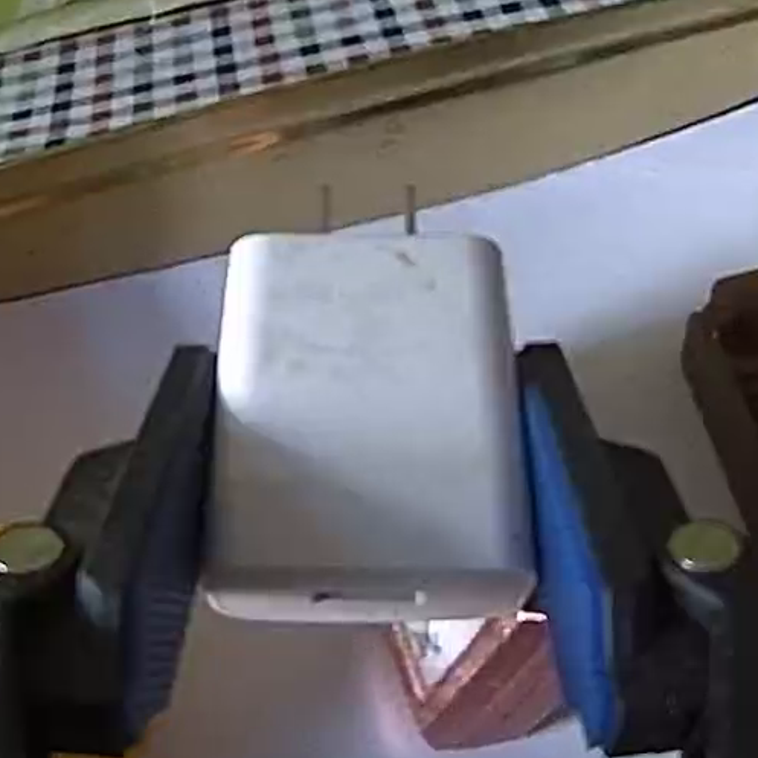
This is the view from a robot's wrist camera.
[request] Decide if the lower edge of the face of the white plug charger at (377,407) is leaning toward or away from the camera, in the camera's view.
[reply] Toward
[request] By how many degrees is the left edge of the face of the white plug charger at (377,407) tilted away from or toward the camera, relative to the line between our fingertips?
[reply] 1° away
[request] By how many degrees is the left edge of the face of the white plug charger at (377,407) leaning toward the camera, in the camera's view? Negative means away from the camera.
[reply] 1
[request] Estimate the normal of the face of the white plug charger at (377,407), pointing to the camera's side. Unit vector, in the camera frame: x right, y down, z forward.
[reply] (0.02, -0.41, -0.91)
